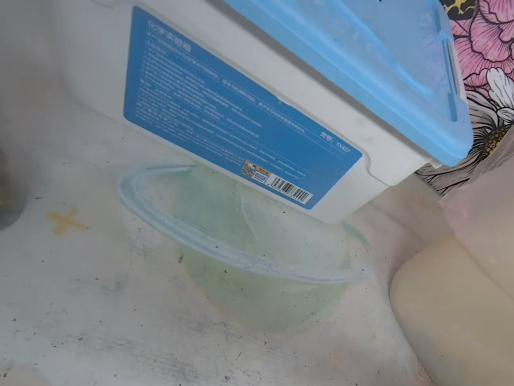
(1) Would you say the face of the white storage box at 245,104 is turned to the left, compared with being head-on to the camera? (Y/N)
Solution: Y
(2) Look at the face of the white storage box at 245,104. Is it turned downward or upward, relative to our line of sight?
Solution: down
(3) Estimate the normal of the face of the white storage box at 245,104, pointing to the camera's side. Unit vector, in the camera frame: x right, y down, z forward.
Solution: [-0.21, 0.80, -0.57]
